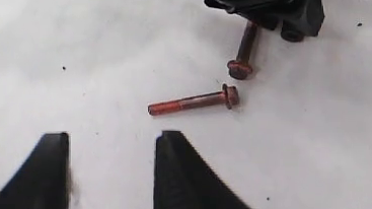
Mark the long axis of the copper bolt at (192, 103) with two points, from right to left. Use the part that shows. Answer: (238, 94) and (148, 111)
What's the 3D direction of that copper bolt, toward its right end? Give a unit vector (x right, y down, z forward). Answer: [0.96, -0.19, -0.22]
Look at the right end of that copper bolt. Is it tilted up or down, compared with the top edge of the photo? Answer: up
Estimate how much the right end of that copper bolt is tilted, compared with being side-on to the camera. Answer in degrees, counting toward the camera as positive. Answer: 12
